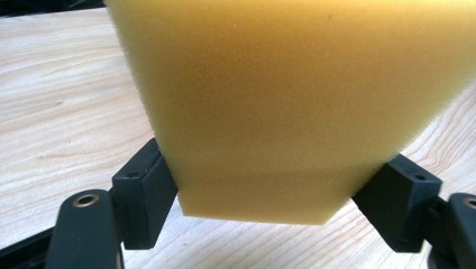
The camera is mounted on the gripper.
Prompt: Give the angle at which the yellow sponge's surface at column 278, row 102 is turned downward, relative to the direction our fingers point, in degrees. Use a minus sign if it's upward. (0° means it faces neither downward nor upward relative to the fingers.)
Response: 35

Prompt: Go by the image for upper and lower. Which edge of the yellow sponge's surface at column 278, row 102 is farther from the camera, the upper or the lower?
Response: lower

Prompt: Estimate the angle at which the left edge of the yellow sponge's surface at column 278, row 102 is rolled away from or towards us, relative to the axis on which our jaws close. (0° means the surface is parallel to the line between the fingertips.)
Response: 3 deg away

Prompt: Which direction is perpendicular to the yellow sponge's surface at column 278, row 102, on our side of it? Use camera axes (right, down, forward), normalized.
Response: x=-0.06, y=0.80, z=-0.60

